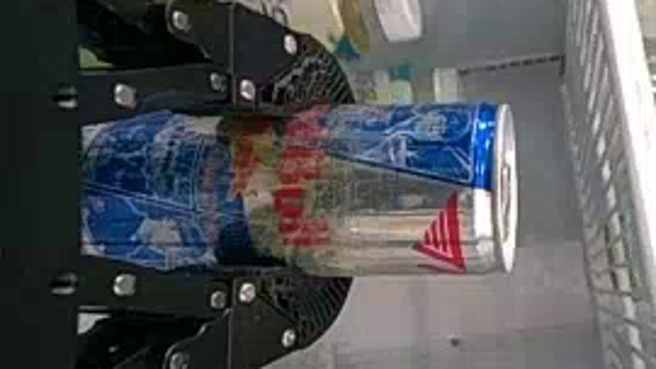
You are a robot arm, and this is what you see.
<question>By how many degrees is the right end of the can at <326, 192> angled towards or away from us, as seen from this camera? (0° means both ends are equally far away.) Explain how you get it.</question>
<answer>Ends: right <516, 193>; left <80, 191>
Axis, left to right (right, down, forward): (0.92, 0.00, -0.39)
Result: 26 degrees towards us.</answer>
